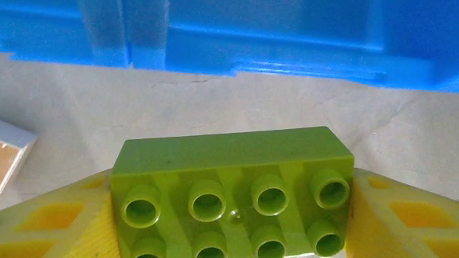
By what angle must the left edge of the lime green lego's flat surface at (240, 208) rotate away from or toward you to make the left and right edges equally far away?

turn it 9 degrees away from me

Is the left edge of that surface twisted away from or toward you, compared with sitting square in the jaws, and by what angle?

6 degrees toward

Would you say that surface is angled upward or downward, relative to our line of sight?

down

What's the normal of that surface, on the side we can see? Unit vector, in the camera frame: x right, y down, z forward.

[0.09, 0.34, -0.94]

